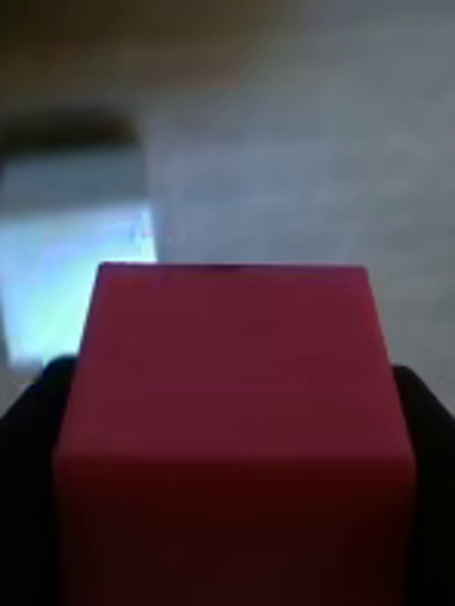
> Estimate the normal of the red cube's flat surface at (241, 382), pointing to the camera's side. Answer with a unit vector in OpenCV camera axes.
[0.03, -0.80, -0.60]
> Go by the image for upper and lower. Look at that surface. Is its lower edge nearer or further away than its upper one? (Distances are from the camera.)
nearer
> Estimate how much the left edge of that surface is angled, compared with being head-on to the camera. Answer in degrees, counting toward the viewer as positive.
3
